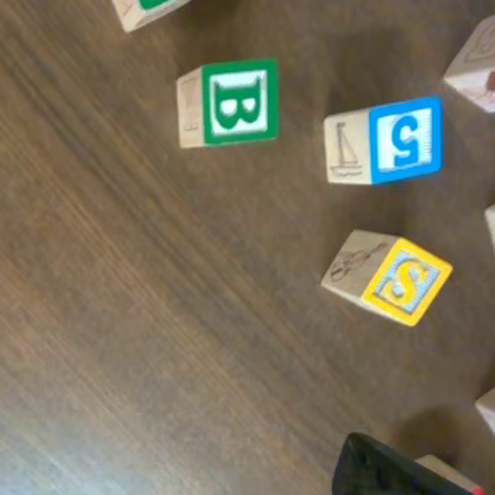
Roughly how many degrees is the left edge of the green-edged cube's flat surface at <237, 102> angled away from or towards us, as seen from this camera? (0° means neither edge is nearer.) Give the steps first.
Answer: Normal (right, down, forward): x=0.39, y=0.15, z=-0.91
Result: 22 degrees towards
